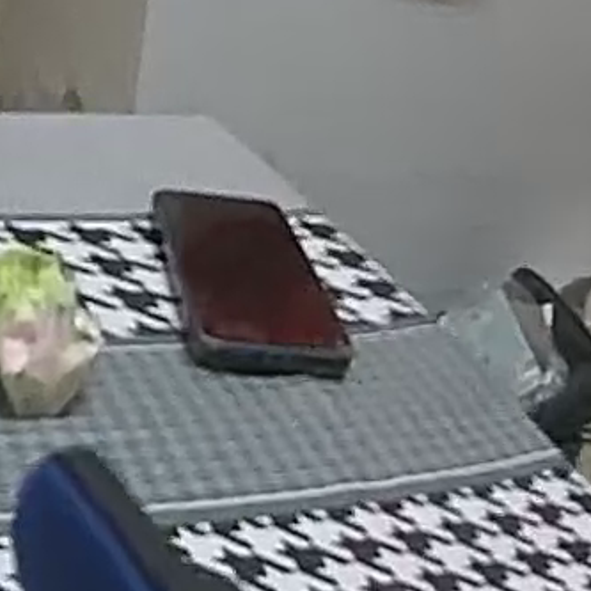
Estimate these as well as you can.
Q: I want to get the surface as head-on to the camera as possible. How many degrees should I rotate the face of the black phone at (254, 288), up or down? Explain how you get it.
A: Normal (right, down, forward): (0.24, -0.87, -0.43)
Result: Turn it 64° down
